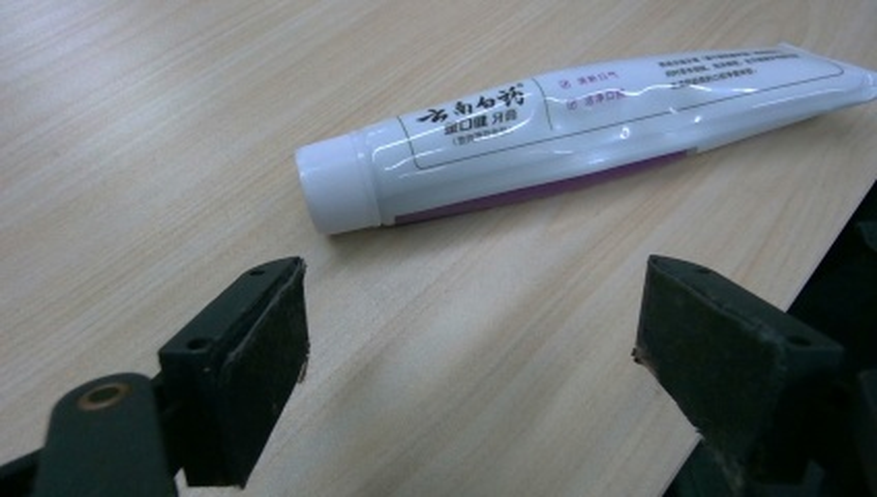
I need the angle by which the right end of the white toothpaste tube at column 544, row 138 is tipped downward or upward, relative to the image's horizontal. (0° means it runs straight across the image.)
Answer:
14 deg up
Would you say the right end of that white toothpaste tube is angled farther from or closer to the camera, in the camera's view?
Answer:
farther
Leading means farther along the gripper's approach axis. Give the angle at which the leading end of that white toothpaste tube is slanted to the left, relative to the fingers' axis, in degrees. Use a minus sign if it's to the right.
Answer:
-75
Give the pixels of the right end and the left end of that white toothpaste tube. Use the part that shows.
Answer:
column 875, row 56 and column 305, row 197
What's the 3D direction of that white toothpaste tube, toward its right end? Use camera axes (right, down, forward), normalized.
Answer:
[0.95, -0.27, 0.18]
